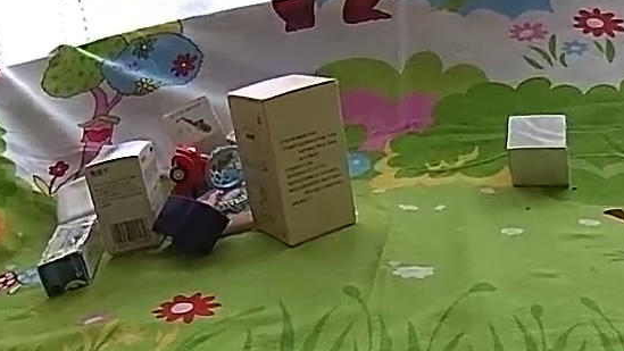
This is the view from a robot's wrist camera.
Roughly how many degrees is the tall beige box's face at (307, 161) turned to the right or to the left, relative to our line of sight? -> 28° right
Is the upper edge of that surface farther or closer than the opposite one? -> closer
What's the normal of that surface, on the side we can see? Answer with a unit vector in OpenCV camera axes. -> [0.47, 0.19, -0.86]
